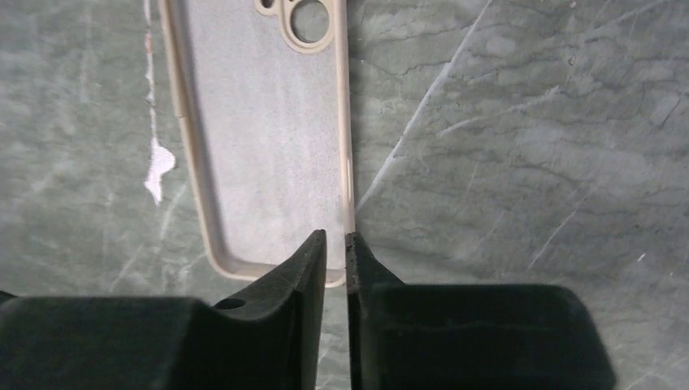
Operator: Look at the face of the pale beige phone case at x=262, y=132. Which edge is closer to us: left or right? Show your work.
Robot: Normal (right, down, forward): [-0.25, 0.32, -0.91]
Result: The right edge
